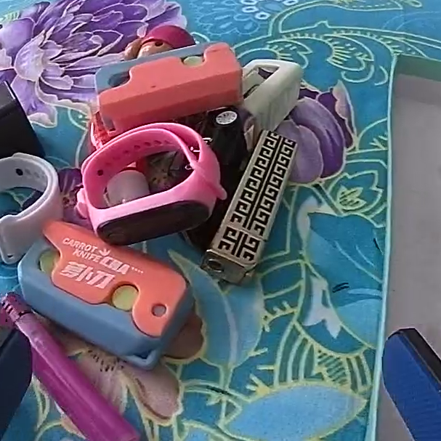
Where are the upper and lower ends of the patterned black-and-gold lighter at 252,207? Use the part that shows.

282,134 and 222,280

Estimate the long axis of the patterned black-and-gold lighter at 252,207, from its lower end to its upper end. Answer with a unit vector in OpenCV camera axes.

(0.34, -0.73, 0.60)

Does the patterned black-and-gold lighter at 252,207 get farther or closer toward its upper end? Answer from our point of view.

farther

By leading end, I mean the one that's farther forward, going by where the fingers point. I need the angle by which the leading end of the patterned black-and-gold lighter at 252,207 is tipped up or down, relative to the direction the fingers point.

35 deg up

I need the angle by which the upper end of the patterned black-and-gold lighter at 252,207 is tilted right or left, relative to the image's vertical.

22 deg right

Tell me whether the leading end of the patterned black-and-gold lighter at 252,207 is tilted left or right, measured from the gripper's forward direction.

right

